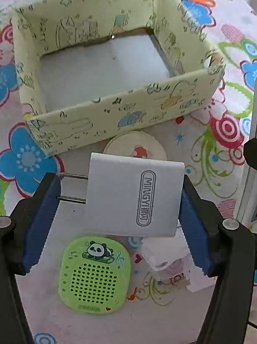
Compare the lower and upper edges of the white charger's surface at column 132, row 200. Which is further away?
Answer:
Lower
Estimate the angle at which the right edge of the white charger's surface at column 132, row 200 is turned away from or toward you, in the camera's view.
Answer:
6° away
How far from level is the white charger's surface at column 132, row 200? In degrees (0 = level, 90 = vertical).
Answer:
17°
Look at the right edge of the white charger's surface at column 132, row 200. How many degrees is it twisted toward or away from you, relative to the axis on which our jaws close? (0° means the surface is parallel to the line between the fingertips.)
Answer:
1° away
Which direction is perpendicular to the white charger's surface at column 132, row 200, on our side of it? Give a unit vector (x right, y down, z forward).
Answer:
x=0.08, y=0.09, z=-0.99
